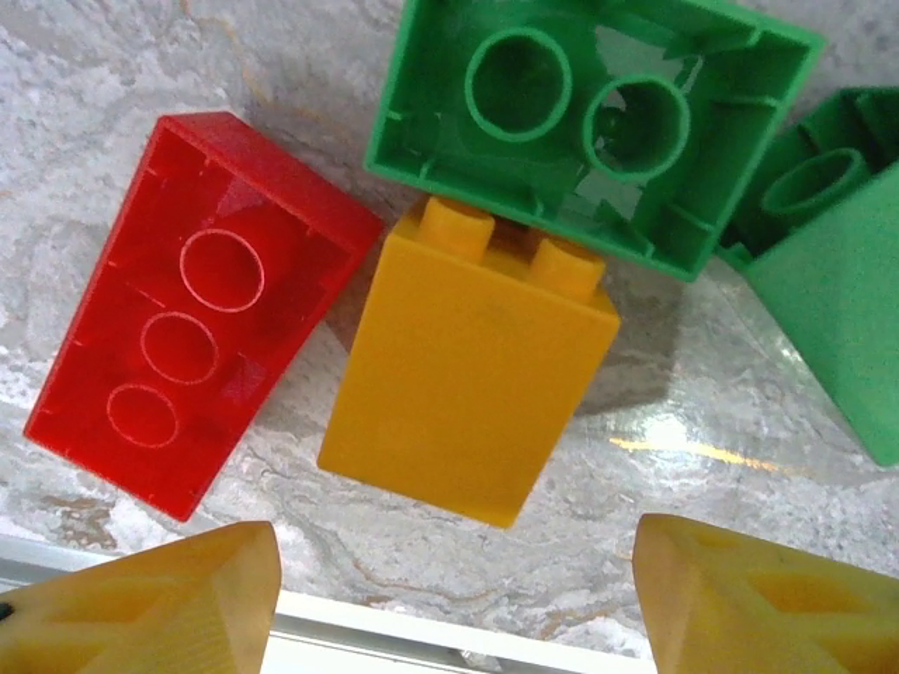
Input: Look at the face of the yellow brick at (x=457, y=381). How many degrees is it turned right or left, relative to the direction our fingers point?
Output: 2° left
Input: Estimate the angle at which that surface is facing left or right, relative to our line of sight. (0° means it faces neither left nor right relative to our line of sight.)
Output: 2° left
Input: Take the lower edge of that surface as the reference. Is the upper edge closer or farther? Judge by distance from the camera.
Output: closer
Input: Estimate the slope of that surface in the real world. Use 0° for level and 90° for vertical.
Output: 2°
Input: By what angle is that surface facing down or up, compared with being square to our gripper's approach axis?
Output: 0°
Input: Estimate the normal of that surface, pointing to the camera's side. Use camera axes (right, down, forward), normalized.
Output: [-0.04, 0.43, -0.90]
